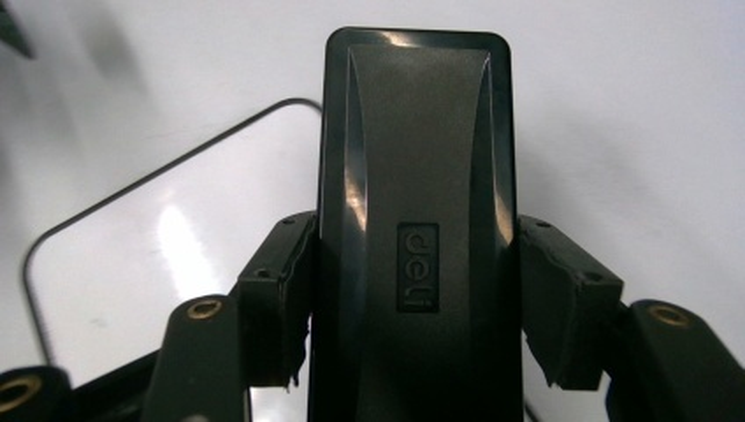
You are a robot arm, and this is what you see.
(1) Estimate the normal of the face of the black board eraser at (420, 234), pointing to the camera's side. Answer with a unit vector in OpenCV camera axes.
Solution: [0.00, -0.16, -0.99]
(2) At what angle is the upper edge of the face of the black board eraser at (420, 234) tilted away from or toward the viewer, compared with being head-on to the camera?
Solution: Away by 6 degrees
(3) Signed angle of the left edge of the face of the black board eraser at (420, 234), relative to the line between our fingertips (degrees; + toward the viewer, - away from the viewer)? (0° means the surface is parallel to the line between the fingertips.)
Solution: -1
